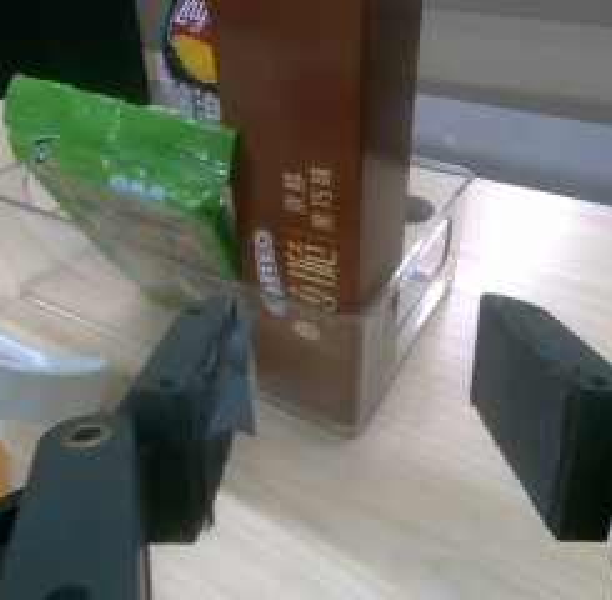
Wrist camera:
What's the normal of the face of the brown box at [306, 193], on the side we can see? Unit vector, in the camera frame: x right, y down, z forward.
[-0.46, 0.56, -0.69]
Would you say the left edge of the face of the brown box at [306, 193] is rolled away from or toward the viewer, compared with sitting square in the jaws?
away
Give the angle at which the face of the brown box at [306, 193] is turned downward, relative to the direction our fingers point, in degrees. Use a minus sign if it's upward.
22
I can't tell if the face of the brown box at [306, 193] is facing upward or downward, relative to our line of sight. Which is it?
down
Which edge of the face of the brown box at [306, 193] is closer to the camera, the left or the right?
right
